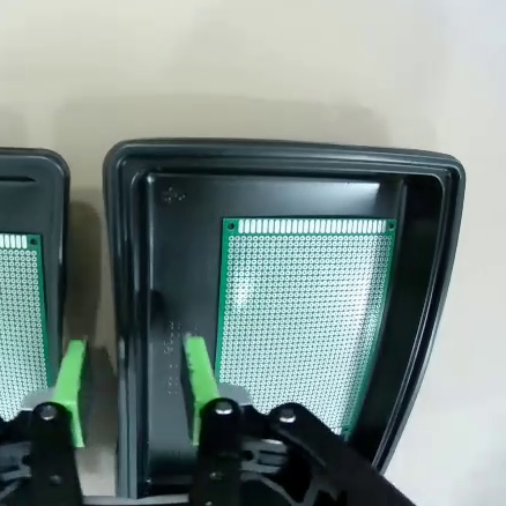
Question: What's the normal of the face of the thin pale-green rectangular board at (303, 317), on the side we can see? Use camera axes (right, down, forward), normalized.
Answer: (0.23, 0.31, -0.92)

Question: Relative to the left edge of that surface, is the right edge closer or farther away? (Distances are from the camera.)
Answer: Farther away

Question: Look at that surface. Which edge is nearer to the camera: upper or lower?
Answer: Upper

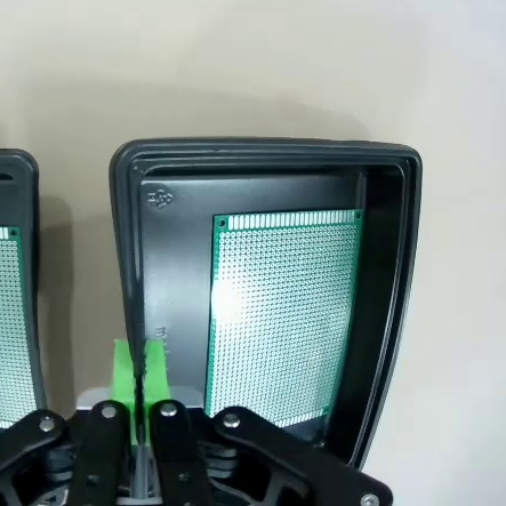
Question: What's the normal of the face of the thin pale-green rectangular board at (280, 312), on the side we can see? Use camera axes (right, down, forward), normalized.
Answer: (0.35, 0.27, -0.90)

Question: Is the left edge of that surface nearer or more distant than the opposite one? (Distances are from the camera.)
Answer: Nearer

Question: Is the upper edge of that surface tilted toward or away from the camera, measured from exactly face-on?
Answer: Toward

